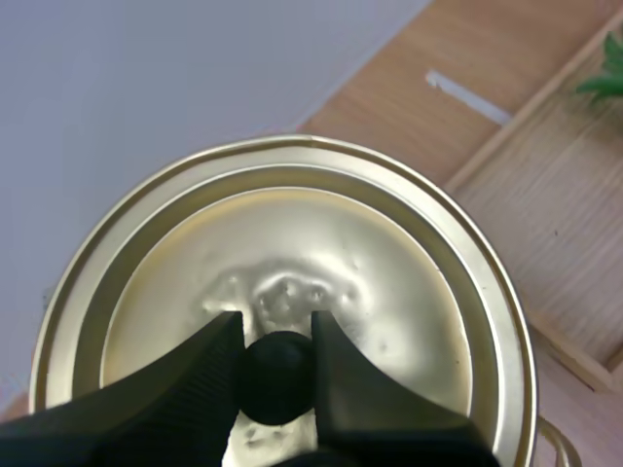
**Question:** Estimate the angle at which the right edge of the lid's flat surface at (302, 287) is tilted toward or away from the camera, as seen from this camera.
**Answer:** 7° toward.

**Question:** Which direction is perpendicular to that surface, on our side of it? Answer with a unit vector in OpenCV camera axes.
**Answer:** x=-0.09, y=-0.22, z=-0.97

